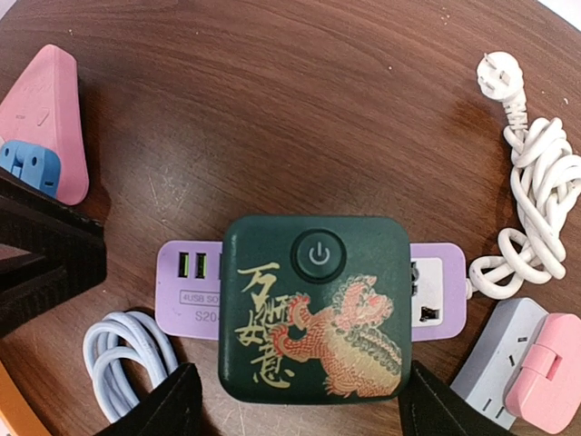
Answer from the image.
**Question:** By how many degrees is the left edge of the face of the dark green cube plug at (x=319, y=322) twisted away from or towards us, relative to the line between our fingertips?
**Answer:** 0 degrees.

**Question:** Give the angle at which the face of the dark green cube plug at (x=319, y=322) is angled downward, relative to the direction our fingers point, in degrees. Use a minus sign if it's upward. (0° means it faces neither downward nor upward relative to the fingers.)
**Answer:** -39

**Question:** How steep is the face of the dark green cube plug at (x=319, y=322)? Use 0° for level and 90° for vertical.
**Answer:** 3 degrees.

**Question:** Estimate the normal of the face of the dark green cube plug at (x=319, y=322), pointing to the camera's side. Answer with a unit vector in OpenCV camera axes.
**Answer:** x=-0.03, y=-0.26, z=-0.97

